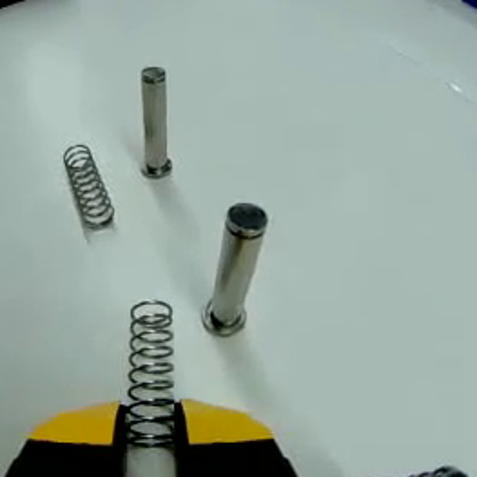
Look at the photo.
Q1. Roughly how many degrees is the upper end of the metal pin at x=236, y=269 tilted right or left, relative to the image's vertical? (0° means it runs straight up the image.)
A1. 13° right

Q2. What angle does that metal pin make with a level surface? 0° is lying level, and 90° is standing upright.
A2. 89°

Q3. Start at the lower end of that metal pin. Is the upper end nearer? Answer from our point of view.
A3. yes

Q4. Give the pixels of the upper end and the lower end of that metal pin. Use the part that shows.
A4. x=250, y=203 and x=220, y=335

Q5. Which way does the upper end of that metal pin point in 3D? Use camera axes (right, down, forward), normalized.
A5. [0.13, -0.64, -0.76]

